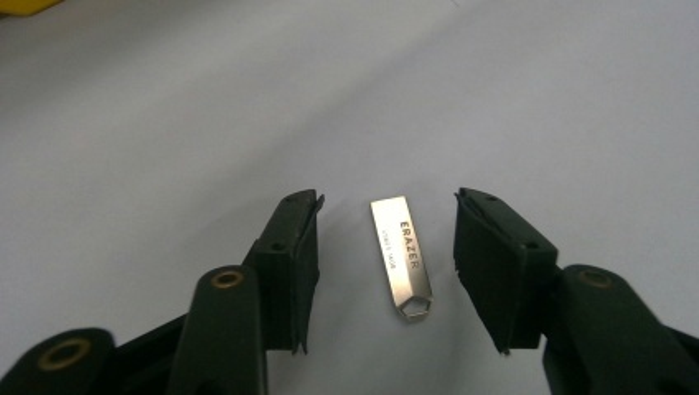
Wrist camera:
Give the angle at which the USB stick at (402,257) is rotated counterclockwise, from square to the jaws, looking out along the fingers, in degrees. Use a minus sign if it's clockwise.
15
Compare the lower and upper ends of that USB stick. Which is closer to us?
lower
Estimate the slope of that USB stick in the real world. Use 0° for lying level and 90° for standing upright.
2 degrees
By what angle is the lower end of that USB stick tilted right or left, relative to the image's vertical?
right by 15 degrees
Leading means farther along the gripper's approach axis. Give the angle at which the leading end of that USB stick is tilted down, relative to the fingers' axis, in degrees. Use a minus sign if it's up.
-51
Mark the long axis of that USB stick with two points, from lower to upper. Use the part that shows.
(419,320) and (386,198)
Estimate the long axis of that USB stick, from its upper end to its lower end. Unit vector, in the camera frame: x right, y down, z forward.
x=0.21, y=0.91, z=-0.35
